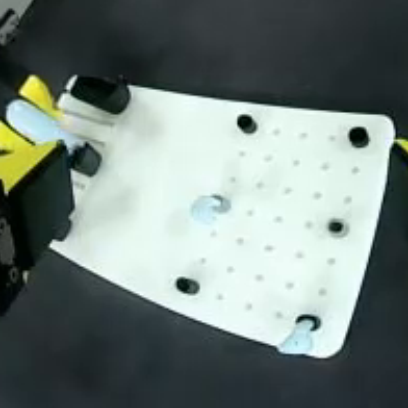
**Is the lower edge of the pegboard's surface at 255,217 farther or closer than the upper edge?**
Closer

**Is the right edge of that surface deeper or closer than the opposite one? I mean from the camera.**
Closer

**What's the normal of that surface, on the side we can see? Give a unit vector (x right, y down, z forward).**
[-0.43, -0.28, -0.86]

